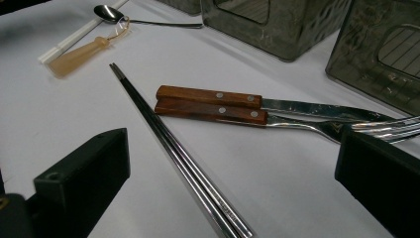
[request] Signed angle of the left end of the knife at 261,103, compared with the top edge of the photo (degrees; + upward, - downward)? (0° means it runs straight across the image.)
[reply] 7
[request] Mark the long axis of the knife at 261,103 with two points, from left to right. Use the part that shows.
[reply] 157,90 and 393,119
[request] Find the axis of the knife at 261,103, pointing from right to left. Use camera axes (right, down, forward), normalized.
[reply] (-0.98, -0.14, 0.17)
